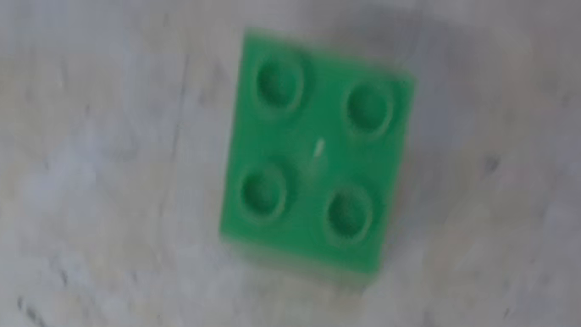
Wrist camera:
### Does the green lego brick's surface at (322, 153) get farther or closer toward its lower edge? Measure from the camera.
closer

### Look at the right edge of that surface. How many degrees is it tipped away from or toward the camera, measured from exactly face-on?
away by 7°

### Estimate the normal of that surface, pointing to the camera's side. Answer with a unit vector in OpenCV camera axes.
(0.08, -0.18, -0.98)

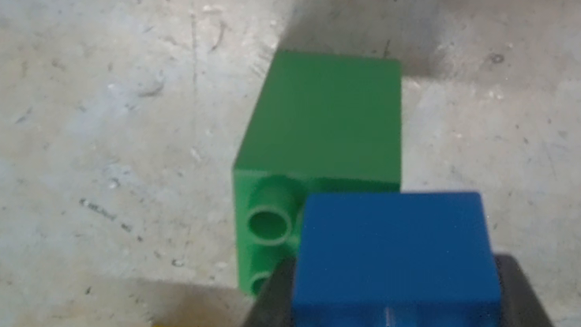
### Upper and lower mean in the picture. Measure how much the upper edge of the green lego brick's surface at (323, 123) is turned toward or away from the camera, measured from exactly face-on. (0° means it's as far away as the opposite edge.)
away by 47°

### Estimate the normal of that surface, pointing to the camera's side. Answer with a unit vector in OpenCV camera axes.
(-0.02, -0.69, -0.72)

